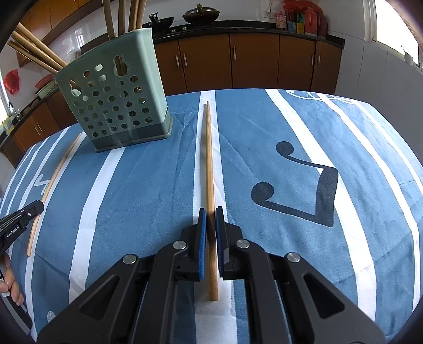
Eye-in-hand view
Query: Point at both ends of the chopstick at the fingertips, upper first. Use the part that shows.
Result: (208,100) and (213,301)
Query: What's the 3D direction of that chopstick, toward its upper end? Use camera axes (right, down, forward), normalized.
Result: x=-0.03, y=-0.75, z=0.66
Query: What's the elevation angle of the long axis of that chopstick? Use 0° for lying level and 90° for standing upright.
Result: 1°
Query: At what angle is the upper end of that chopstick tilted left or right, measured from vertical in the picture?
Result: 2° left
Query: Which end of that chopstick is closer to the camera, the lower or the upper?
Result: the lower end
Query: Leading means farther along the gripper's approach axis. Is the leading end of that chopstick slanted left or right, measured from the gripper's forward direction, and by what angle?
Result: 2° left
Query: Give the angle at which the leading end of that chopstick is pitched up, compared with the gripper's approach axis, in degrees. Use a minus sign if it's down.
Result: 33
